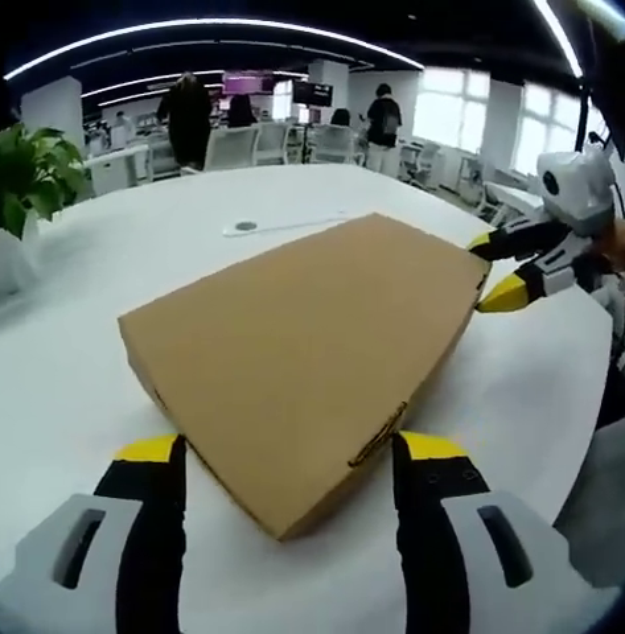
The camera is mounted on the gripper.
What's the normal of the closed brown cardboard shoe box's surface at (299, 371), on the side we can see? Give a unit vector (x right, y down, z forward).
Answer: (0.08, -0.75, -0.65)
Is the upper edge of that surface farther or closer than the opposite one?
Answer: farther
